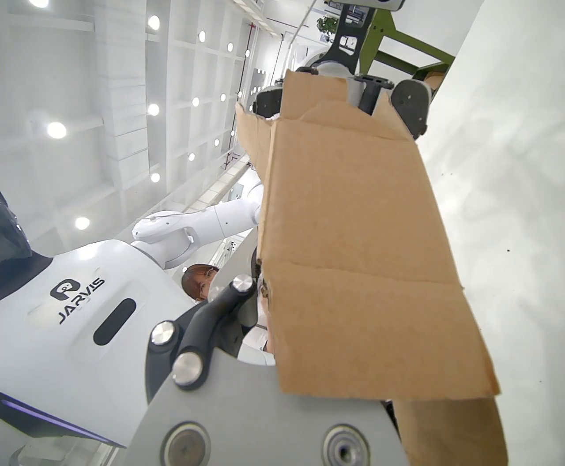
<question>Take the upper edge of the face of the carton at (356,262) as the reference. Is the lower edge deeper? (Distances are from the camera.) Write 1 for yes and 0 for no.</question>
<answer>0</answer>
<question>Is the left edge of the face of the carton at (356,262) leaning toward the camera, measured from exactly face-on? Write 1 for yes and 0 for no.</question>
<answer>1</answer>
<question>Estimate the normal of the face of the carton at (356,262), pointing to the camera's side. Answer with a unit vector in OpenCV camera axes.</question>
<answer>(0.07, -0.48, -0.88)</answer>
